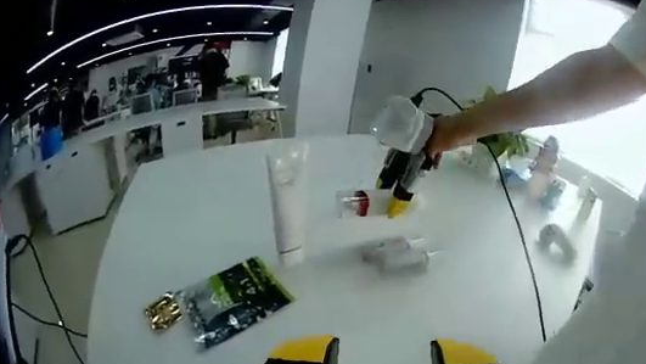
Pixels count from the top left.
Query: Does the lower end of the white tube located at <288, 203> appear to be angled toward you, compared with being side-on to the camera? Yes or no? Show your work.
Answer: Ends: lower <292, 264>; upper <287, 143>
Axis, upper to lower (right, down, forward): (-0.03, 0.93, 0.36)
Result: No.
